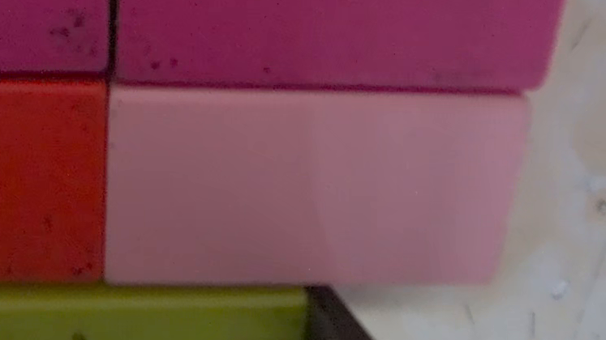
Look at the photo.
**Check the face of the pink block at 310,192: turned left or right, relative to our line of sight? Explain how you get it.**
Normal (right, down, forward): x=0.34, y=0.49, z=-0.80
Result: Right

